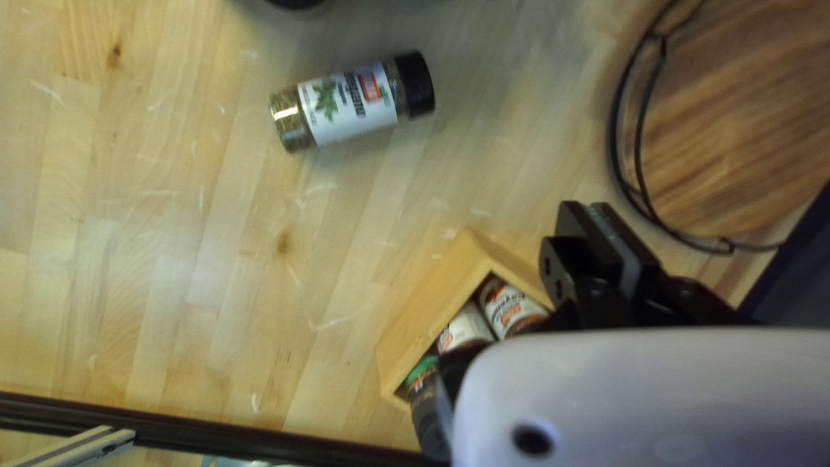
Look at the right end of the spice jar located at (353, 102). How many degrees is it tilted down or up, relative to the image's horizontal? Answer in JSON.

{"direction": "up", "degrees": 17}

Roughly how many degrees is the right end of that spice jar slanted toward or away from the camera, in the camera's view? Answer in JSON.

{"direction": "away", "degrees": 3}

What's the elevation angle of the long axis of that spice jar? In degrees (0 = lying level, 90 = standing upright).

2°

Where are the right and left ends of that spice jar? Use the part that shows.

(430, 78) and (275, 126)

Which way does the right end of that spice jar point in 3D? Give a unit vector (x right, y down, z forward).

(0.94, -0.32, 0.09)

